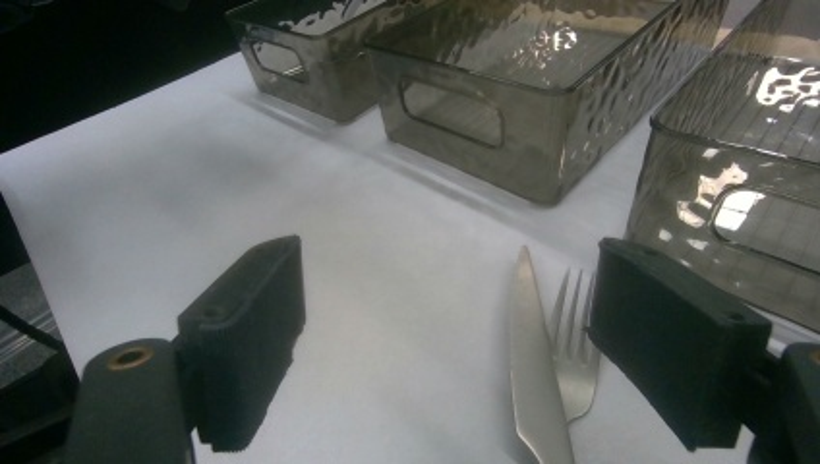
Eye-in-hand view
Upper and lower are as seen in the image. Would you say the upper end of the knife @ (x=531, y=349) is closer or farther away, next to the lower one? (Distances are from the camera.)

farther away

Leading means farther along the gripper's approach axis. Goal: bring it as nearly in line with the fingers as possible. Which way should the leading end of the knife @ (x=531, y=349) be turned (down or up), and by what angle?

turn it down by 20 degrees

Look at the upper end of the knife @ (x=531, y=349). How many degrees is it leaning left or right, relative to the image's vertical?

left by 7 degrees

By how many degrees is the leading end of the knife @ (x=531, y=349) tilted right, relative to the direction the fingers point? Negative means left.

8

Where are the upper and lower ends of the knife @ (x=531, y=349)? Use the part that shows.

(x=519, y=248) and (x=545, y=463)

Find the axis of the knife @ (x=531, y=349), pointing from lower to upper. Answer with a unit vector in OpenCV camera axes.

[0.13, -0.61, 0.78]

